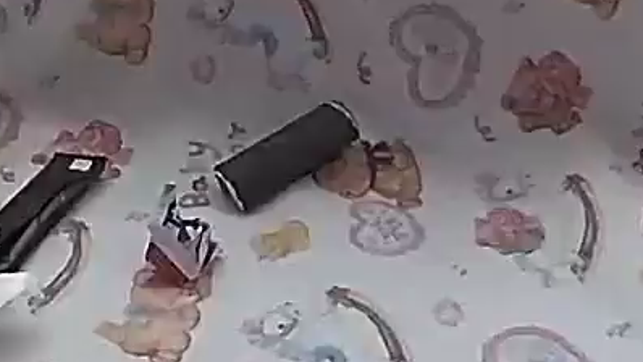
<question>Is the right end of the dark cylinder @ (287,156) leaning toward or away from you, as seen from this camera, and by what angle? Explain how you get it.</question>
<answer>Ends: right (353,116); left (221,195)
Axis, left to right (right, down, forward): x=0.79, y=-0.48, z=0.38
Result: 21° away</answer>
